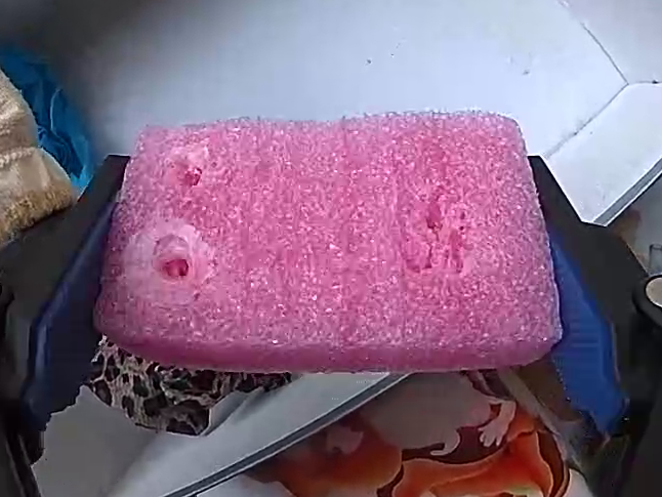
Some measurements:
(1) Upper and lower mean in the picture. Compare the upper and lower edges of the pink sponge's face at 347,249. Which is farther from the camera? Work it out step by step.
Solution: Normal (right, down, forward): [-0.06, -0.37, -0.93]
Result: the upper edge
